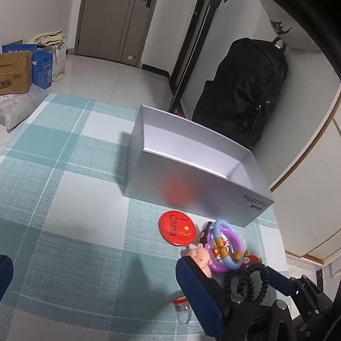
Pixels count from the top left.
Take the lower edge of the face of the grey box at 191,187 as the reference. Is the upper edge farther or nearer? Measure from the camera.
nearer

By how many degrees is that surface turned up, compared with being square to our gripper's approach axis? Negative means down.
-39

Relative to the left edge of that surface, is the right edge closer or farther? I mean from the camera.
farther

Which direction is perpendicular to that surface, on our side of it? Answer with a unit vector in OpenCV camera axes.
x=0.08, y=0.68, z=-0.73

